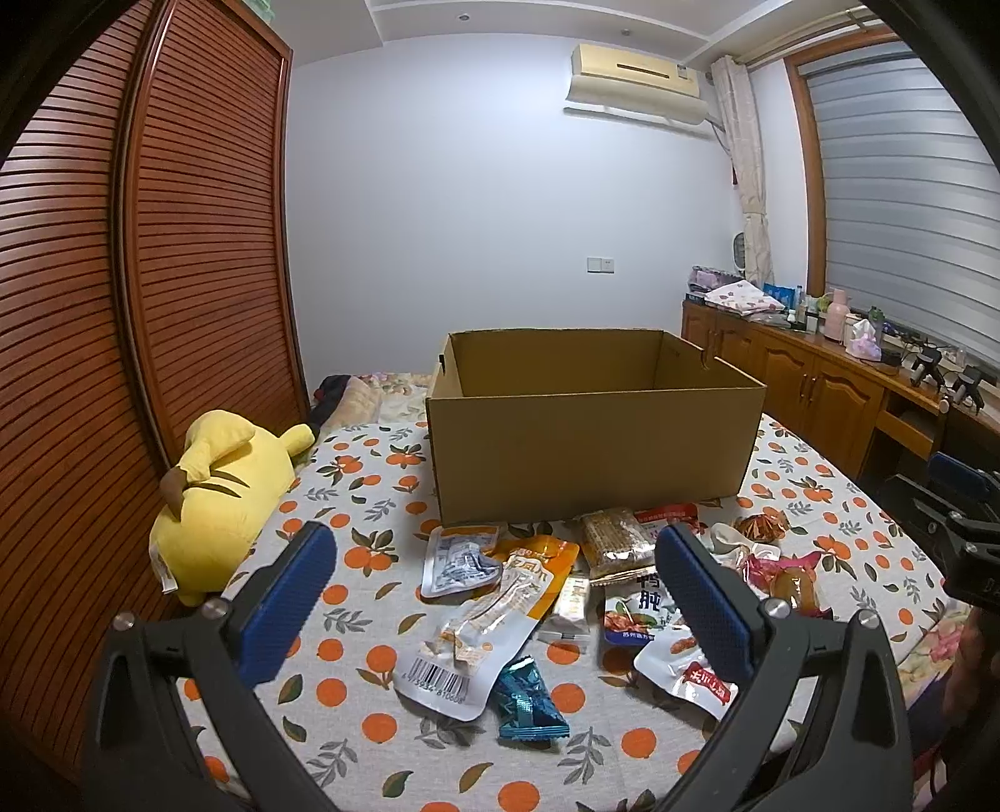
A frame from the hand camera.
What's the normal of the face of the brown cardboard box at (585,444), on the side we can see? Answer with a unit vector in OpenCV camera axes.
[0.06, 0.43, -0.90]

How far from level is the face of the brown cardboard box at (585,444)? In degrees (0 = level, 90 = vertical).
87°

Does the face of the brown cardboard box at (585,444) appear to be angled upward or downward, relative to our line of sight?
Down

